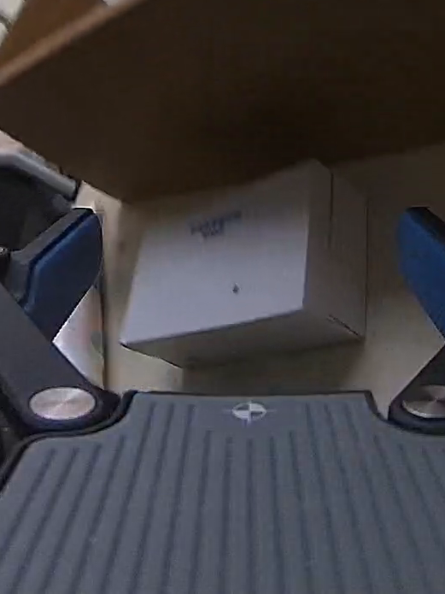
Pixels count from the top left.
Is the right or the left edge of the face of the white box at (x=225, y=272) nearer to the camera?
right
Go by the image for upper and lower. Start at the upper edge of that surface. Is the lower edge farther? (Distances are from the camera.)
nope
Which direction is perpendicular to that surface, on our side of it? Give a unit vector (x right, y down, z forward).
[-0.68, -0.35, -0.65]
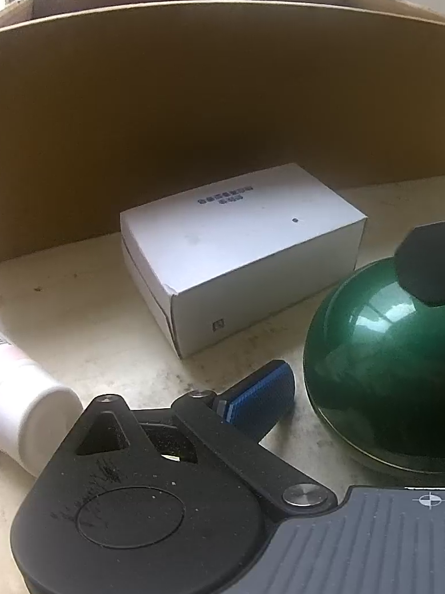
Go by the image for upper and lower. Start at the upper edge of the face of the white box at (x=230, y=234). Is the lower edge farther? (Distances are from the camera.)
nope
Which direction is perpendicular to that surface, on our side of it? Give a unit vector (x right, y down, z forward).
[-0.04, -0.70, -0.72]
